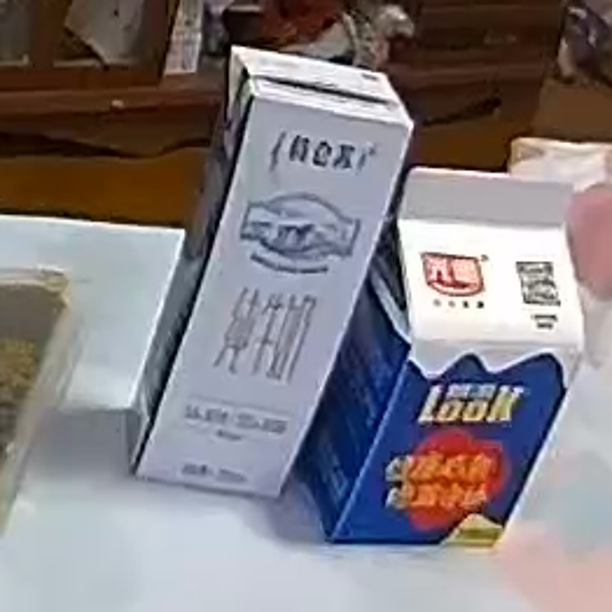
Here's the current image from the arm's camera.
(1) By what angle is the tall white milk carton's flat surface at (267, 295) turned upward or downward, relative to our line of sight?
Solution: 29° downward
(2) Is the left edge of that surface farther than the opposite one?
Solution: no
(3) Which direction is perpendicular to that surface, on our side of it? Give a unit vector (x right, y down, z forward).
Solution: x=0.20, y=0.49, z=-0.85
